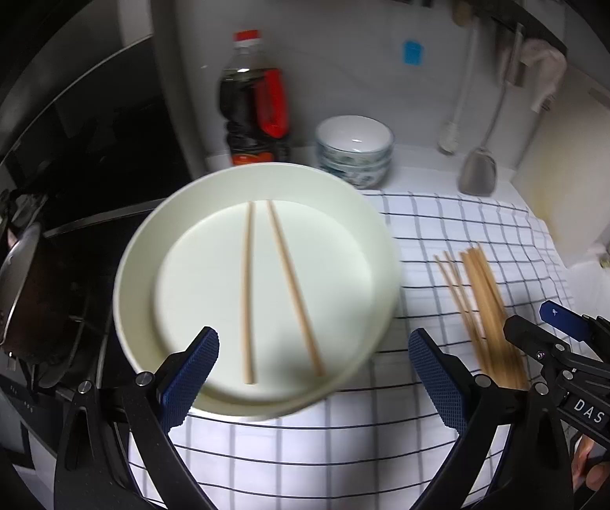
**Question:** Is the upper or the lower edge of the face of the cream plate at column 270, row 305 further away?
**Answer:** Upper.

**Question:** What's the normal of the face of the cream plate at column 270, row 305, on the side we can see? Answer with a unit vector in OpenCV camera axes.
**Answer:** [-0.02, -0.58, -0.81]

